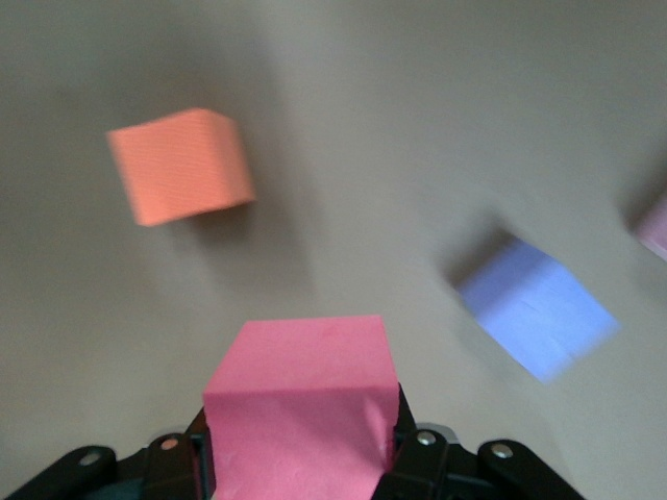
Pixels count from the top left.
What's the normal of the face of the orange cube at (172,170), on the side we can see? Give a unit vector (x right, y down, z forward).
x=-0.06, y=0.20, z=-0.98

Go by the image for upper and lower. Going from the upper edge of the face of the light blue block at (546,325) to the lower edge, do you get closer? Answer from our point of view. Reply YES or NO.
NO

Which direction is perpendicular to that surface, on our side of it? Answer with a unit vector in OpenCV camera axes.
x=-0.09, y=0.20, z=-0.97

